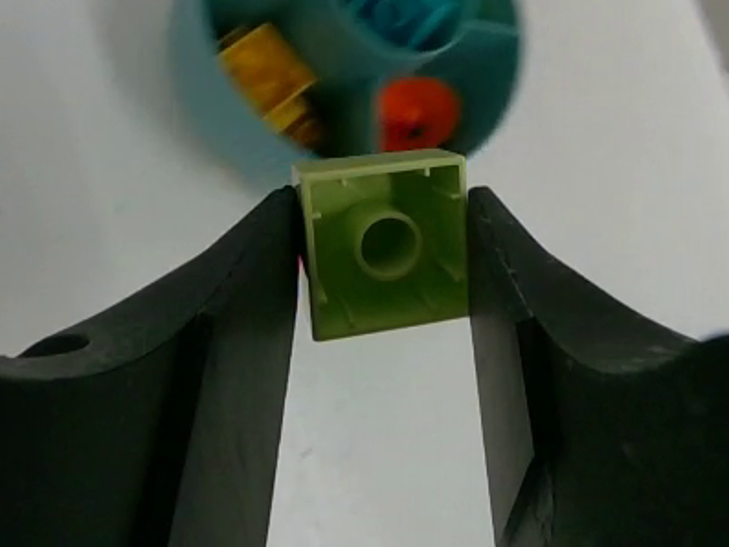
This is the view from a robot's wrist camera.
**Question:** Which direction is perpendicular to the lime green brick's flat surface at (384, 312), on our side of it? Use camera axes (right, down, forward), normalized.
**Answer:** (0.17, 0.28, -0.95)

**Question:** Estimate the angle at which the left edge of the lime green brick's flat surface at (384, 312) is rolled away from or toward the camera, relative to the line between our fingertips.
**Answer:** 14° toward

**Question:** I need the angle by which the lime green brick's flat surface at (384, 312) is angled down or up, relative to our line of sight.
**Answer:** 19° down

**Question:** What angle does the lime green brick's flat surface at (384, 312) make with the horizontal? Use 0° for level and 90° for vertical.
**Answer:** 23°

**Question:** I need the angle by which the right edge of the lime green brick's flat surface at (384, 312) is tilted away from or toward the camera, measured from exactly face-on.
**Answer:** 12° away

